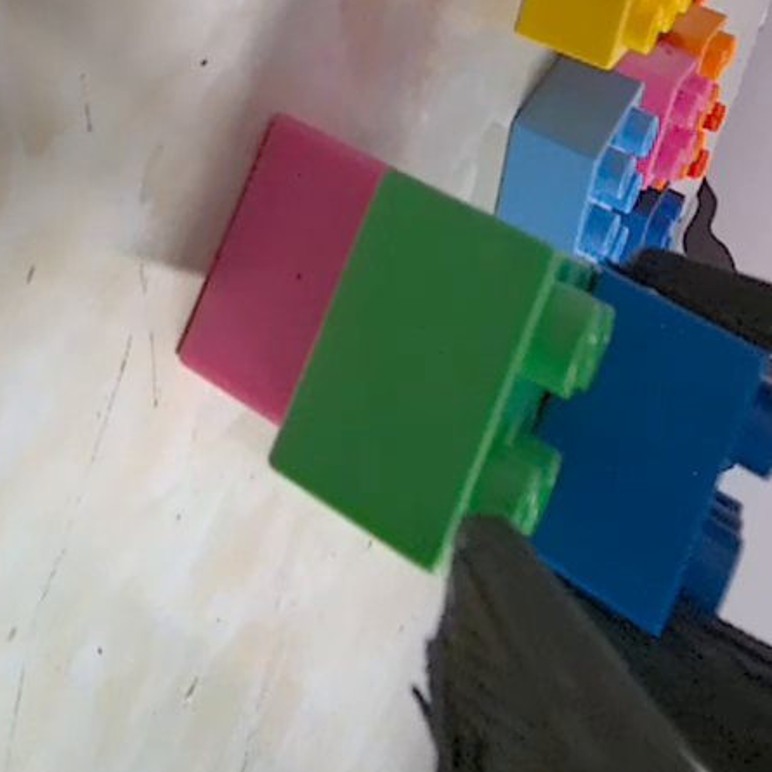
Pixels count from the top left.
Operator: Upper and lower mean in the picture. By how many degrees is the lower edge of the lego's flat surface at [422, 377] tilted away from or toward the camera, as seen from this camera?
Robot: away by 7°
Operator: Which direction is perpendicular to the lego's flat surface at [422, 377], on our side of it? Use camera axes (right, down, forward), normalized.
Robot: (-0.15, 0.12, -0.98)
